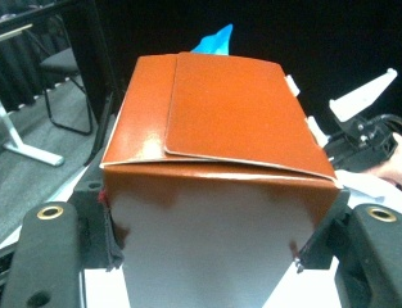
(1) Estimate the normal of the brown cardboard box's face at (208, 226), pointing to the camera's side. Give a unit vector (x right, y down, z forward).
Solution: [0.03, 0.61, -0.79]
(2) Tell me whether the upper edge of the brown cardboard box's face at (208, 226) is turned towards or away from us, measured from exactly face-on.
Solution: Towards.
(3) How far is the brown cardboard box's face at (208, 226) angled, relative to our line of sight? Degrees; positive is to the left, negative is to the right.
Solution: -3
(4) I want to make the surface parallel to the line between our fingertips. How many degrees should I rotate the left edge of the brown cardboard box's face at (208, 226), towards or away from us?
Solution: Turn it 3 degrees towards us.
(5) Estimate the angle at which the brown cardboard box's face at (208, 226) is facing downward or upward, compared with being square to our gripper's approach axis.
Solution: 20 degrees down.
